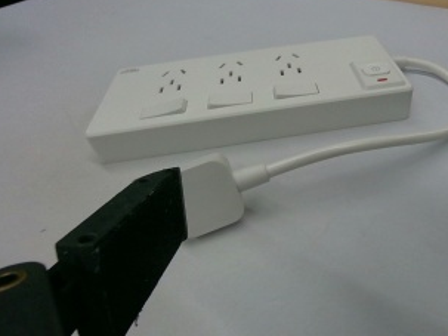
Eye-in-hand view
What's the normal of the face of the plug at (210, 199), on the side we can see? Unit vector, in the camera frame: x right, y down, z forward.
[0.05, 0.31, -0.95]
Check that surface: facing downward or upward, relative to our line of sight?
downward
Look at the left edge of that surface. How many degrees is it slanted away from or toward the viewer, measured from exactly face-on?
toward the viewer by 1°
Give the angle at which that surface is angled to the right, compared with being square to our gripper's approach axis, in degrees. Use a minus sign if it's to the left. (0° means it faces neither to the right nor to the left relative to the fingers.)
15
